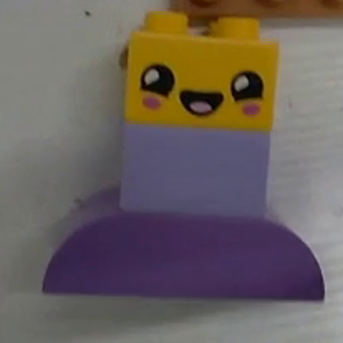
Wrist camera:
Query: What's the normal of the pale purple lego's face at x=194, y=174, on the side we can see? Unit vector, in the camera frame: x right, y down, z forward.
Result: [0.05, 0.17, -0.99]
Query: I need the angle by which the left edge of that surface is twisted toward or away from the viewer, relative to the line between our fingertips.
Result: 5 deg toward.
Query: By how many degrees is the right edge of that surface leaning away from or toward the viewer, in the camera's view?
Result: 5 deg away.
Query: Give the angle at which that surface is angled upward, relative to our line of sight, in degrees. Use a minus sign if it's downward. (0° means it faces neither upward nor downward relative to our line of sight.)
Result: -10
